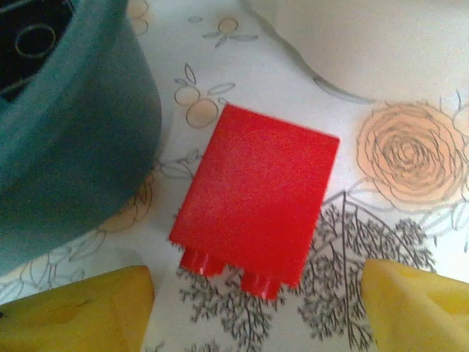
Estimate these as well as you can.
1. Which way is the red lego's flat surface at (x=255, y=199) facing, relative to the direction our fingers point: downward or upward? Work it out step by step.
Normal (right, down, forward): x=-0.08, y=-0.27, z=-0.96
Fingers: x=0.05, y=-0.46, z=0.88
Result: Up
